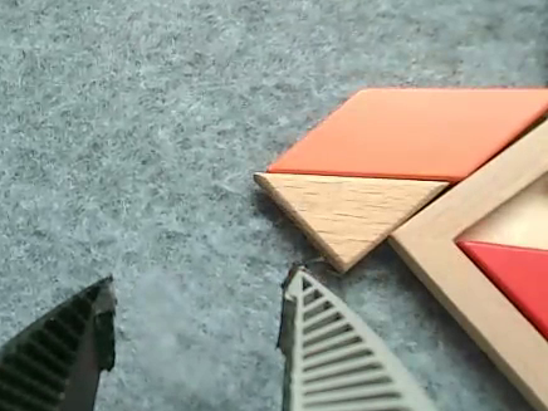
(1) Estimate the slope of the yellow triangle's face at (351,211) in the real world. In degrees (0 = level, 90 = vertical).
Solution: 2 degrees
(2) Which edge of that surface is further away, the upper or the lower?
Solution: upper
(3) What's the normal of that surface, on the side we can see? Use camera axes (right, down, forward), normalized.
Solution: x=-0.02, y=-0.33, z=-0.95
